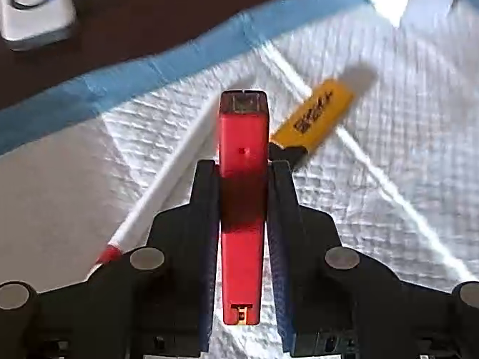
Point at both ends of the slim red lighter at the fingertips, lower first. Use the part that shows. <244, 325> and <239, 90>
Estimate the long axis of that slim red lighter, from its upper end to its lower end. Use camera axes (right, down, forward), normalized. x=0.02, y=0.91, z=0.41
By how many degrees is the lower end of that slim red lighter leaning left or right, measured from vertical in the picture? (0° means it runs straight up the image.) 1 degree right
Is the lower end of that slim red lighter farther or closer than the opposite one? farther
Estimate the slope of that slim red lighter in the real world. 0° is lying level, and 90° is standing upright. 53 degrees
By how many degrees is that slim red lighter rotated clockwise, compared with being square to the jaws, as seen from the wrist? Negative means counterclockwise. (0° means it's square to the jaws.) -2
